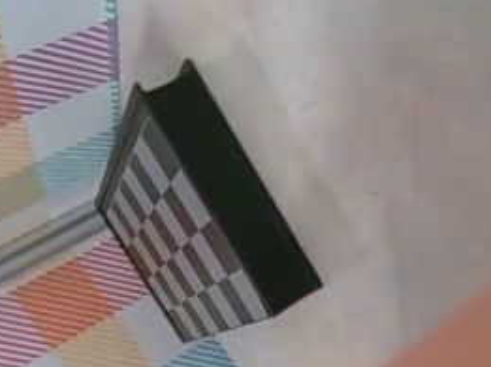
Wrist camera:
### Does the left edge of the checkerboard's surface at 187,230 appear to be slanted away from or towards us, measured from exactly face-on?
Away.

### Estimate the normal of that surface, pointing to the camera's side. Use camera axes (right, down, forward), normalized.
[-0.82, 0.45, -0.35]

